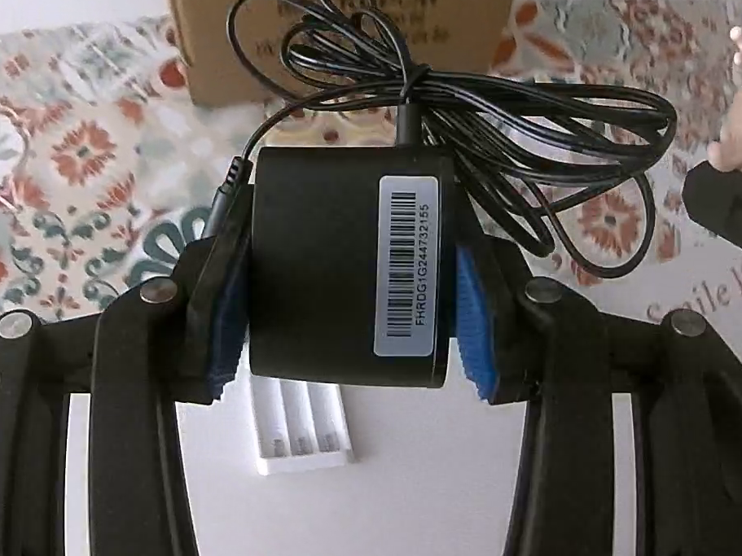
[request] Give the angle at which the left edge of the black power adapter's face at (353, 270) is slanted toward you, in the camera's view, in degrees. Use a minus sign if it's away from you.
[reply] -5
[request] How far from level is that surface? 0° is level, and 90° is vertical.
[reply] 28°
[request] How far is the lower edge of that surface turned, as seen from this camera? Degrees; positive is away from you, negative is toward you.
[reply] 5
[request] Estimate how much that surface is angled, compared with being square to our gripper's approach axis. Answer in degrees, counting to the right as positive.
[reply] -7
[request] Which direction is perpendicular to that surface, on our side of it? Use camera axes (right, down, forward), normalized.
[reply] x=-0.05, y=0.10, z=-0.99
